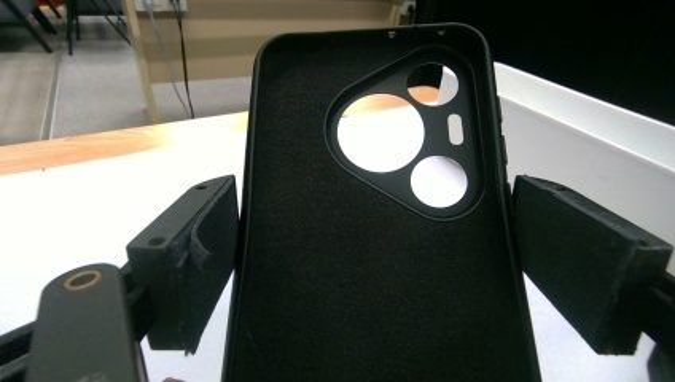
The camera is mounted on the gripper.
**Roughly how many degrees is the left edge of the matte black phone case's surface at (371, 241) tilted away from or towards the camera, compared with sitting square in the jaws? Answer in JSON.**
{"direction": "away", "degrees": 4}

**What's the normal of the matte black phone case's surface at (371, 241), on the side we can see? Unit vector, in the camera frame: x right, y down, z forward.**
[-0.07, -0.26, -0.96]

